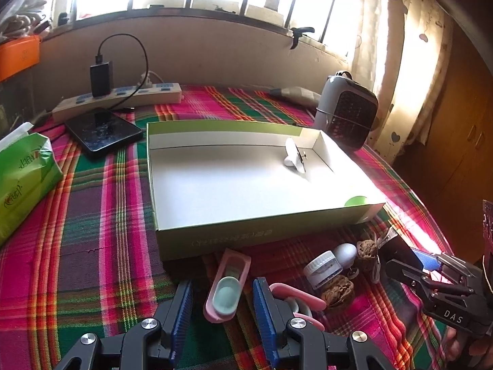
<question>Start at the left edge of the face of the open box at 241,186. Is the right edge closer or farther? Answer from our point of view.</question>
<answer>Farther.</answer>
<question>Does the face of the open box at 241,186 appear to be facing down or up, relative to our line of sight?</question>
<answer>Up.</answer>
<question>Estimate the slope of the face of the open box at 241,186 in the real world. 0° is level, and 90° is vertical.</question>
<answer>1 degree.</answer>
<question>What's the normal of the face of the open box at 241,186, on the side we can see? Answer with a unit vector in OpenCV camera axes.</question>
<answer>(0.25, -0.74, -0.63)</answer>
